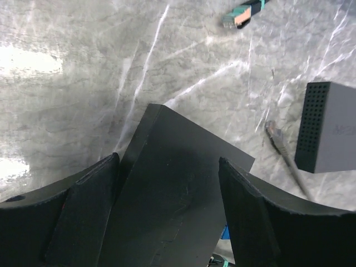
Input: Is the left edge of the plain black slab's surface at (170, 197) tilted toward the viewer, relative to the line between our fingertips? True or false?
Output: True.
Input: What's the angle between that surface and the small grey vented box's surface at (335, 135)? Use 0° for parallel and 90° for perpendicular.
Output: 2 deg.
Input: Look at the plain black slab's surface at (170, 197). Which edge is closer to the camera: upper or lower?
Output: Upper.
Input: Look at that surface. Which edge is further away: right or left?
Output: Right.
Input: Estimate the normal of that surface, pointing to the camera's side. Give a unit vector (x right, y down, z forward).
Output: [0.49, 0.14, -0.86]
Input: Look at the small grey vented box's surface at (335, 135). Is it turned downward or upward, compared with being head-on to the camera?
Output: Down.
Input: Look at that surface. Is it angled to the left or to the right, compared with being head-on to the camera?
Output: Right.
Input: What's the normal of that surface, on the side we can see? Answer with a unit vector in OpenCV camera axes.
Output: [0.47, 0.16, -0.87]
